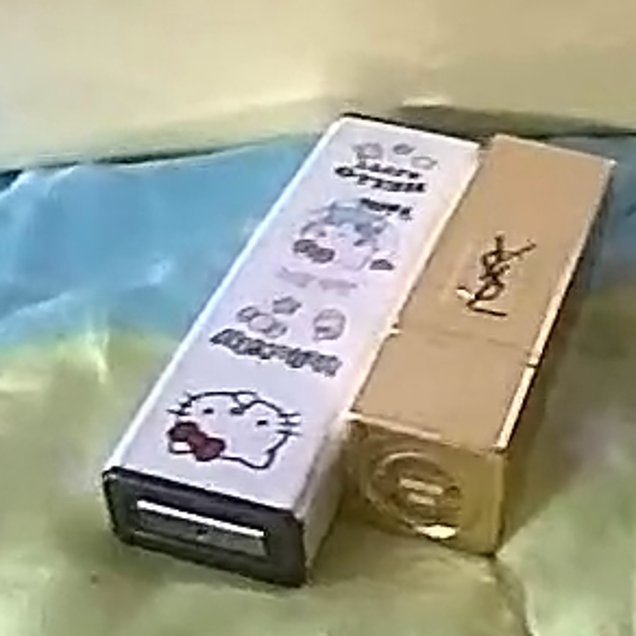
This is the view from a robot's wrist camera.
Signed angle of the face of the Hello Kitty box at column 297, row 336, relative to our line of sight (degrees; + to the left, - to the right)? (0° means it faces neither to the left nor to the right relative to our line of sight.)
4
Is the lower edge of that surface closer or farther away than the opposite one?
closer
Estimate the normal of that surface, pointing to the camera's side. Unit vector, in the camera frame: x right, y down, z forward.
x=-0.03, y=-0.76, z=-0.64
